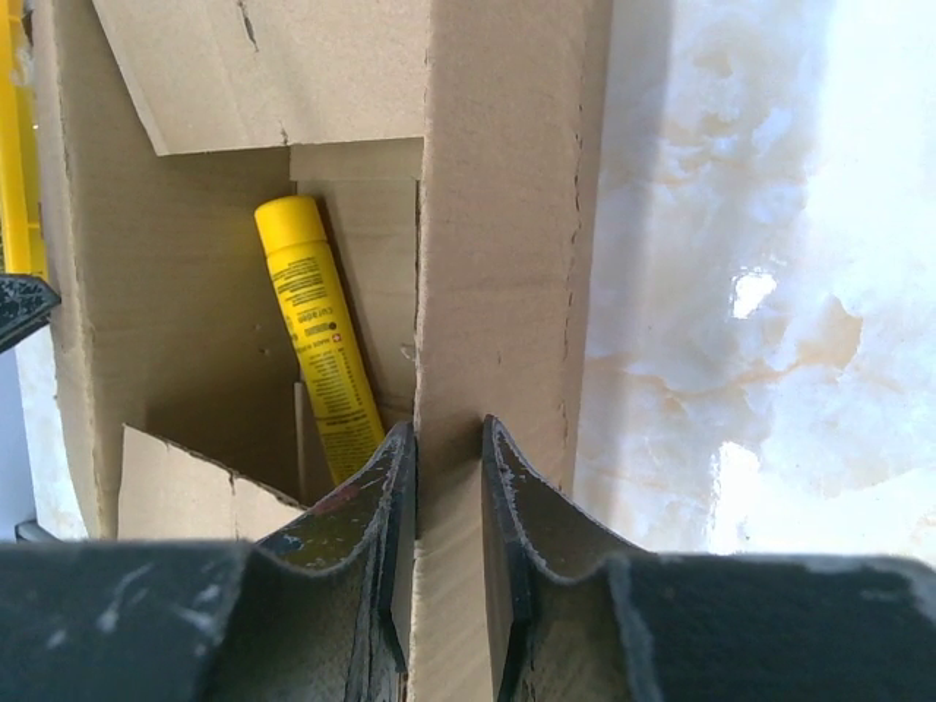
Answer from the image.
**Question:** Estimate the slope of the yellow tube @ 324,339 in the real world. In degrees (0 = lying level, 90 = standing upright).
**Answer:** 3 degrees

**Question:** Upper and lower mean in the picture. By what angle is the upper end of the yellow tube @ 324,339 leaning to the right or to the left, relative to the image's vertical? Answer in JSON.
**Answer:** {"direction": "left", "degrees": 17}

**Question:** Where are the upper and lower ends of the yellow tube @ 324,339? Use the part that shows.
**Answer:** 282,197 and 365,475

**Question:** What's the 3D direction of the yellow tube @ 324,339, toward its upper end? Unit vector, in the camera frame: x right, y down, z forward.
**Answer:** [-0.28, -0.96, -0.02]

